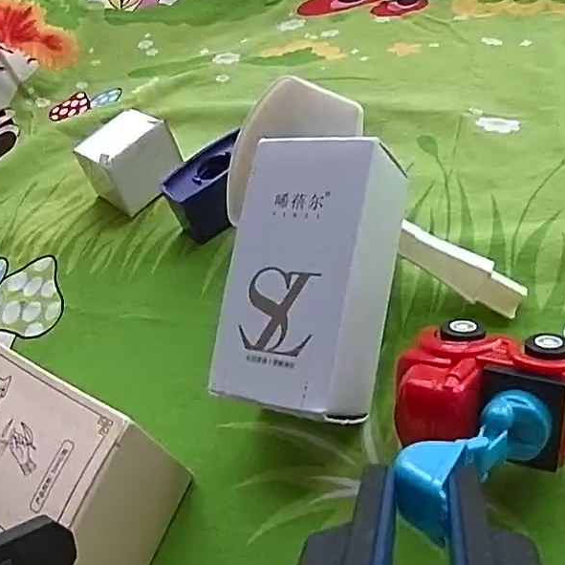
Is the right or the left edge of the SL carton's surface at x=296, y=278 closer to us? The right edge.
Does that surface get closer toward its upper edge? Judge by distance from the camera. Nope.
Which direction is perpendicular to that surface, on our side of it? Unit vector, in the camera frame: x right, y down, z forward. (-0.47, -0.22, -0.85)
